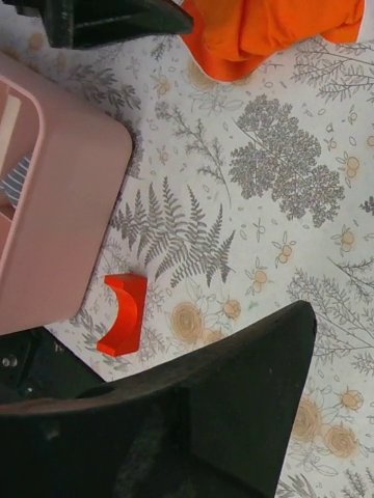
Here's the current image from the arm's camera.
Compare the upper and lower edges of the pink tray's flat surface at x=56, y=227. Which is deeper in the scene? Lower
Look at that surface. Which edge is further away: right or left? Right
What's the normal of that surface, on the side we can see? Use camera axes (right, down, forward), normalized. x=0.70, y=0.45, z=-0.55
